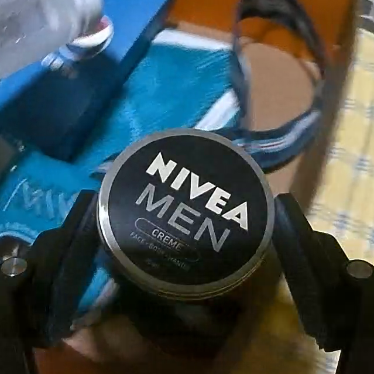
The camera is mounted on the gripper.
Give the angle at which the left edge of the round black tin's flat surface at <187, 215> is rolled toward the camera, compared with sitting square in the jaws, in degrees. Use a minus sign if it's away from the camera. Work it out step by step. Normal (right, down, forward): (0.07, -0.37, -0.92)
Line between the fingertips: (1.00, 0.00, 0.00)
Result: 4
